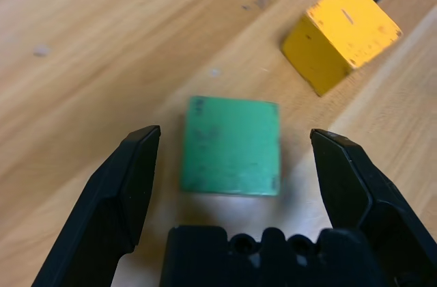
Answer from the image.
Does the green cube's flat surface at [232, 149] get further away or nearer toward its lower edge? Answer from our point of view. Nearer.
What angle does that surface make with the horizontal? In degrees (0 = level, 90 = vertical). 2°.
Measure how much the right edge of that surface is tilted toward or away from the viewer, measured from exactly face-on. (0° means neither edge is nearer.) Away from the viewer by 7°.
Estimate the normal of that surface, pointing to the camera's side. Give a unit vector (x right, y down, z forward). x=0.07, y=-0.22, z=-0.97
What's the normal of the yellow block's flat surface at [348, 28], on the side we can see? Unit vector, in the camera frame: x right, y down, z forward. x=0.09, y=-0.21, z=-0.97
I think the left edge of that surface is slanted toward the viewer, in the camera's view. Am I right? Yes.
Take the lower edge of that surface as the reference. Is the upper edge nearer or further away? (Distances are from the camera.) Further away.
